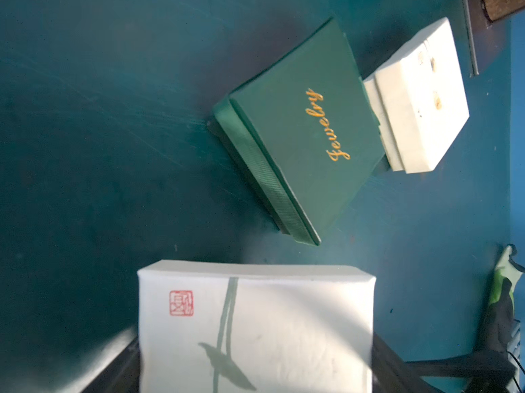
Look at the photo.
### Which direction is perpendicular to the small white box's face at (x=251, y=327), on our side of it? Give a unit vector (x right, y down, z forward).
x=0.06, y=0.01, z=-1.00

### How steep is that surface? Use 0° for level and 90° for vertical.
30 deg

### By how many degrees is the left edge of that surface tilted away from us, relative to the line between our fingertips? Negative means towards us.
-1

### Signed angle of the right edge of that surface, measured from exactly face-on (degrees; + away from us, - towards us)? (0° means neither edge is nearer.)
1

